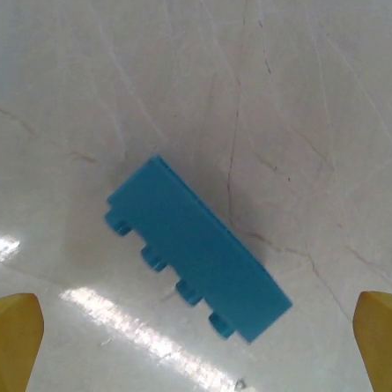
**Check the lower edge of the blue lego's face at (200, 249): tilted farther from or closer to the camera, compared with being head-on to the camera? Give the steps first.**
Normal (right, down, forward): [0.08, 0.16, -0.98]
Result: farther from the camera

